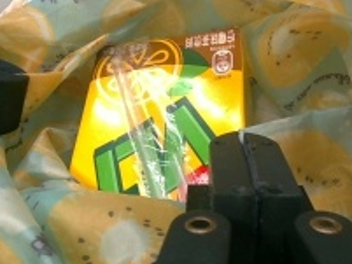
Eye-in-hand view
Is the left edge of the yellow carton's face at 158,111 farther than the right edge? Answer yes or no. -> Yes.
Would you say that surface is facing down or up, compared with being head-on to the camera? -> Up.
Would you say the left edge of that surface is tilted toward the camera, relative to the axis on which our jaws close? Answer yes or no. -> No.
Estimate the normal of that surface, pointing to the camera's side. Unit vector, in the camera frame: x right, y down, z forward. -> (-0.28, -0.49, -0.83)
